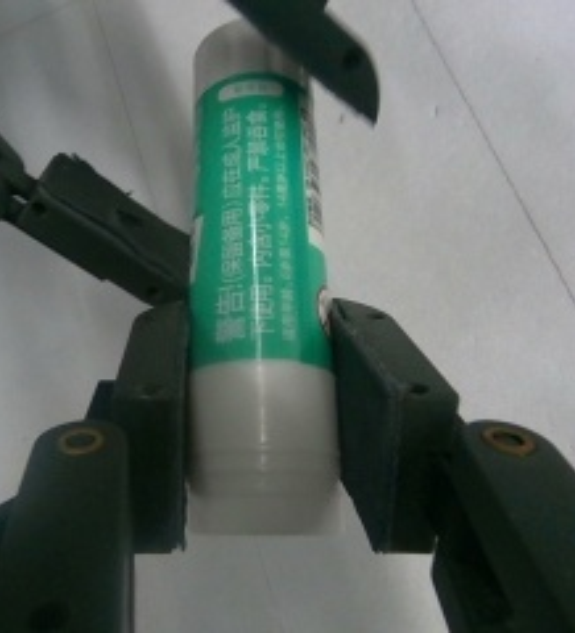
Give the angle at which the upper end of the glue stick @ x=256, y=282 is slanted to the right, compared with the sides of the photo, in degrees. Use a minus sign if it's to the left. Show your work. Ends: upper x=243, y=21; lower x=268, y=532
Result: -3
